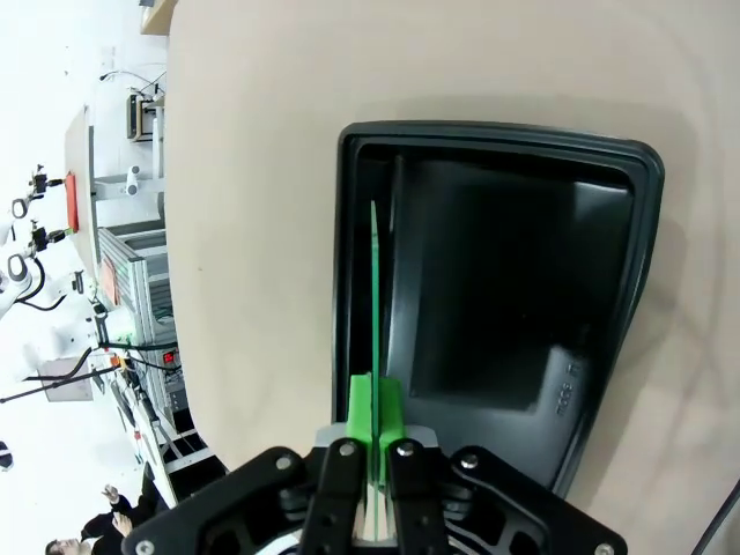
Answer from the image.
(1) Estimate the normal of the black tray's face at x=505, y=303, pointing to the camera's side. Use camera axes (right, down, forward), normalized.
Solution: (-0.70, 0.16, -0.69)
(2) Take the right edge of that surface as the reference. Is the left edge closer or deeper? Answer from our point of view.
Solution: deeper
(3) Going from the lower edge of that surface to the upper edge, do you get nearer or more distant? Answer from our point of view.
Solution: nearer
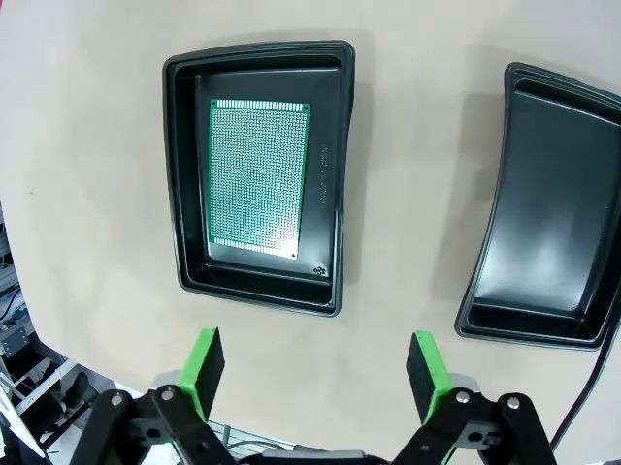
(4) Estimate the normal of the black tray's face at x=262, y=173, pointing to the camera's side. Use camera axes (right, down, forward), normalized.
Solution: (-0.24, 0.32, -0.92)
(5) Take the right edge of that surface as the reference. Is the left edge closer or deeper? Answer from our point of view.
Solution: deeper
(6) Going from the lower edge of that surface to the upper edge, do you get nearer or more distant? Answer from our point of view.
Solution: nearer
